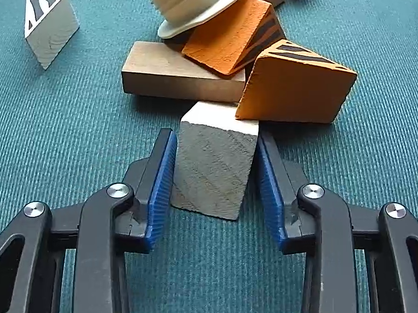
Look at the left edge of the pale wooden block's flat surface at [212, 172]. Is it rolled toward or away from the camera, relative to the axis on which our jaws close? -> away from the camera
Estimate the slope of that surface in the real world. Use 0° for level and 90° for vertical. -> 41°
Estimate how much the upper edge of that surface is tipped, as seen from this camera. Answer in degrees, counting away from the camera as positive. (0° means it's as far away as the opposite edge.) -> -23
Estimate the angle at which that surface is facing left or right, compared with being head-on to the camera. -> left by 11°
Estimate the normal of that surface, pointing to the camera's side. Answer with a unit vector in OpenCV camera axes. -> x=-0.18, y=0.34, z=-0.92
